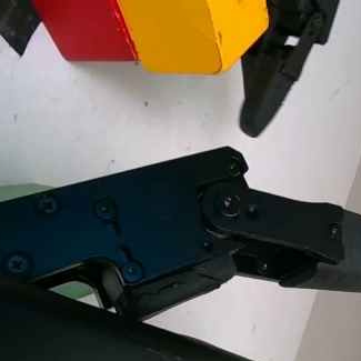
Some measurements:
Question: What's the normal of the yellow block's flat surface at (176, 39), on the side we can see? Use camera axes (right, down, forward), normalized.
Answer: x=-0.53, y=0.62, z=-0.58

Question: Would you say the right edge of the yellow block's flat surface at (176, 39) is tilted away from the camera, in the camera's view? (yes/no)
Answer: No.

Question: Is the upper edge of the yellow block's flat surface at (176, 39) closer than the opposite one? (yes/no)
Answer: Yes.

